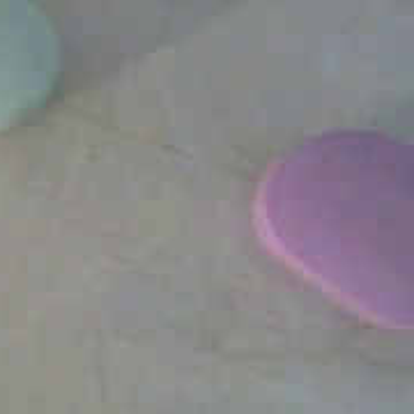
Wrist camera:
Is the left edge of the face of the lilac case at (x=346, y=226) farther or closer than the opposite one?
Closer.

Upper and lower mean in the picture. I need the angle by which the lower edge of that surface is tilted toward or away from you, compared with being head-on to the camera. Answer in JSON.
{"direction": "toward", "degrees": 8}

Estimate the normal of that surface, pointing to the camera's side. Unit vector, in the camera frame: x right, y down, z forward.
(0.10, -0.15, -0.98)

